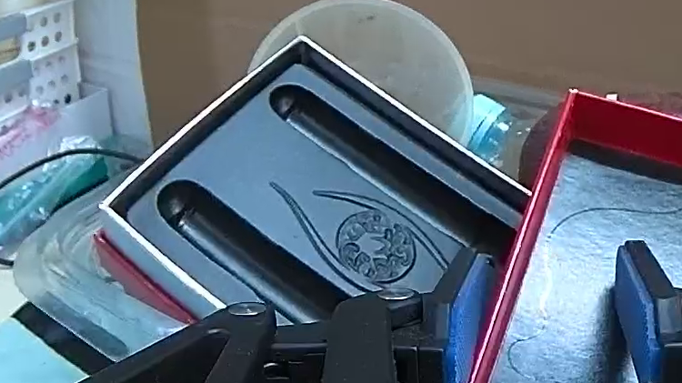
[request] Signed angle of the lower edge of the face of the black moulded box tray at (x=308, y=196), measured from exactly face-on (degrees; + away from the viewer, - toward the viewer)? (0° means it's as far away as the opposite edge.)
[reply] -32
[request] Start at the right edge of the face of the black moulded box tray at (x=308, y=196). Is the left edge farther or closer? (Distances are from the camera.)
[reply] Closer.
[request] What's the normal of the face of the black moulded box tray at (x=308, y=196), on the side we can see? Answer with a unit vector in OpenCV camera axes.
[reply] [0.16, -0.53, -0.83]
